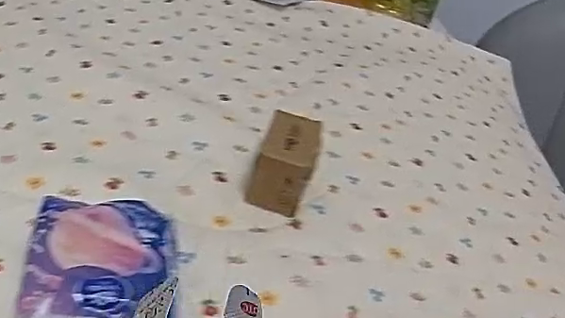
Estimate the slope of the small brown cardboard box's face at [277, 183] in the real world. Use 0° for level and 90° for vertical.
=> 89 deg.
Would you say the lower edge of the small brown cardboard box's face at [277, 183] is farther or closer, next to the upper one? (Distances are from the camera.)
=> Farther.
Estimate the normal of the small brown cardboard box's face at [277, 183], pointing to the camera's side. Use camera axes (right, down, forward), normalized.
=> [-0.17, 0.49, -0.85]
